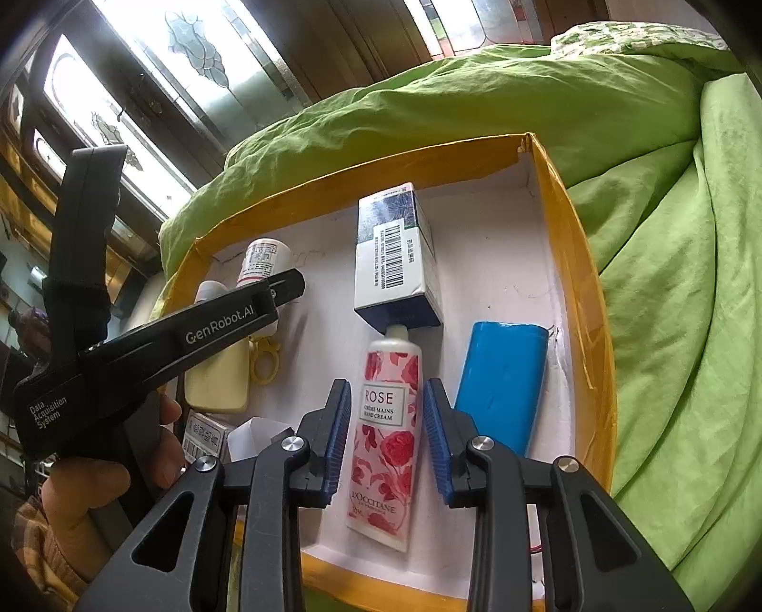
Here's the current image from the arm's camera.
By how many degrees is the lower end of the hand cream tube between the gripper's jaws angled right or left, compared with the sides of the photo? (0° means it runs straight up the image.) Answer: left by 6 deg
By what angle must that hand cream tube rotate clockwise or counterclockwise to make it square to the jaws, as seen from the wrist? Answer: turn it counterclockwise by 6 deg
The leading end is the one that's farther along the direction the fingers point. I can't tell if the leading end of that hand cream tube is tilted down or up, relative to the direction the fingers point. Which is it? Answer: up
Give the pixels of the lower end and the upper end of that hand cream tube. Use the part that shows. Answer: [374, 549] and [396, 324]
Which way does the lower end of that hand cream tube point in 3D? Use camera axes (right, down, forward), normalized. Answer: [-0.09, 0.97, -0.23]
